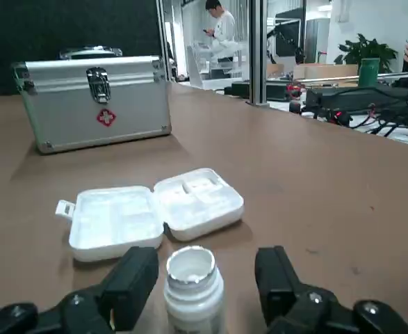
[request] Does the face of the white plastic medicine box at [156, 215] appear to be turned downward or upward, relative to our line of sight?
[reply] upward
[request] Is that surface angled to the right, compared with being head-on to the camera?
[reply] no
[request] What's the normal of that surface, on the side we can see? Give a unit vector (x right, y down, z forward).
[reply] (-0.07, -0.93, -0.37)
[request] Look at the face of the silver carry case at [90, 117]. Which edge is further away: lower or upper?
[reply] the lower edge
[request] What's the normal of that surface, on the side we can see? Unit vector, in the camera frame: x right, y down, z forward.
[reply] (0.35, 0.33, -0.87)
